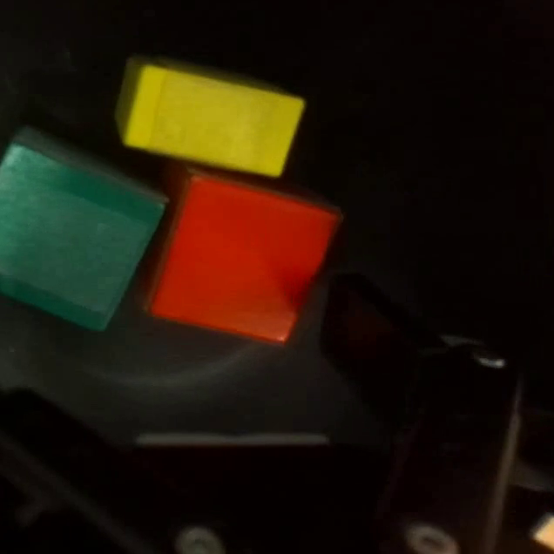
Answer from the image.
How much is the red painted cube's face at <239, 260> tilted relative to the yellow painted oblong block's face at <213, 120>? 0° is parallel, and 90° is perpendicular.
2 degrees
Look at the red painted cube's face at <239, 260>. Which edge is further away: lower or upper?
The lower edge
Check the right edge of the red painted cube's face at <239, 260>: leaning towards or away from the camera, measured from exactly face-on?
Away from the camera
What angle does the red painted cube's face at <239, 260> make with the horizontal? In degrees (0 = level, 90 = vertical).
3 degrees
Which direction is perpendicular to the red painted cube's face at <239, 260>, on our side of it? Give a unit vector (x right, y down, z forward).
(0.30, 0.42, -0.86)
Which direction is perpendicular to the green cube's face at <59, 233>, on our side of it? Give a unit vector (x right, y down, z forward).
(0.29, 0.37, -0.88)
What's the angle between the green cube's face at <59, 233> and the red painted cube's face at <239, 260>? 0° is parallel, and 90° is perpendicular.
3 degrees
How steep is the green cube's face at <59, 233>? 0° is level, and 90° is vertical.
1 degree
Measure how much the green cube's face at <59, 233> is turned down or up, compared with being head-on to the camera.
18 degrees down
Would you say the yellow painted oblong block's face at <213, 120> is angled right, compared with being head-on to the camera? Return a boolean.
True
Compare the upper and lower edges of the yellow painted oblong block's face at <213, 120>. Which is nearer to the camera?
The upper edge
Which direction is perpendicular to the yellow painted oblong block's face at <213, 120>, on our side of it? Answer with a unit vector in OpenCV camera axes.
(0.28, 0.40, -0.87)
